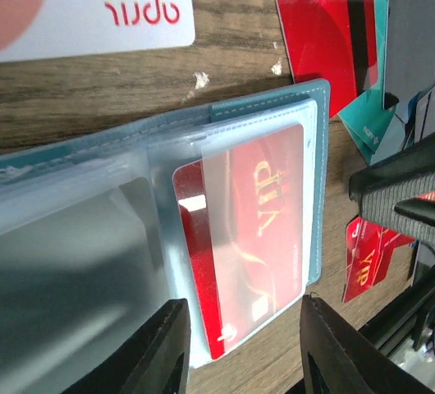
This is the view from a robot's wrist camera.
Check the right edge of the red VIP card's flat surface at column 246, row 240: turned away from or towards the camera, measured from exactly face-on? away from the camera
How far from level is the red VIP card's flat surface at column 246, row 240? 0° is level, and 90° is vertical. 2 deg
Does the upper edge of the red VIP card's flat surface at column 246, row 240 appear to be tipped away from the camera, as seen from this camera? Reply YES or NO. NO
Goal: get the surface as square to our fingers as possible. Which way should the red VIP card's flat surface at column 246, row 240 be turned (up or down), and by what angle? turn it up by 1 deg
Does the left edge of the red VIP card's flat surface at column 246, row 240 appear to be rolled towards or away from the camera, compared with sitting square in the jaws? towards the camera
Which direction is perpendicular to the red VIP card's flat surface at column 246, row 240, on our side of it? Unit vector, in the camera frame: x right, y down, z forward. x=0.59, y=0.32, z=-0.74
